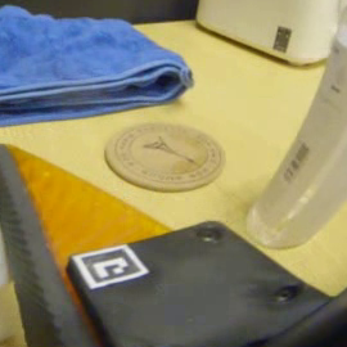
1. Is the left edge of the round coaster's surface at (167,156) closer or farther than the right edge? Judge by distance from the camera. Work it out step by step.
Normal (right, down, forward): x=0.23, y=-0.74, z=-0.63
Result: Closer.
